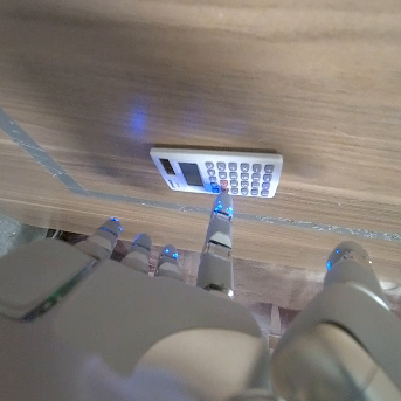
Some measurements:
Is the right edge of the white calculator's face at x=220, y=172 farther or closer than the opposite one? Closer
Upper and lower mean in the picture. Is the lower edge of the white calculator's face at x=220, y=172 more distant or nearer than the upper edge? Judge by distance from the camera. More distant
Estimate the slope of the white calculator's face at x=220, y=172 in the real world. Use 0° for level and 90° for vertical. 0 degrees
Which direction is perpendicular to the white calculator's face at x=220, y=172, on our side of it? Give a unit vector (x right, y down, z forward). [-0.15, 0.93, -0.35]
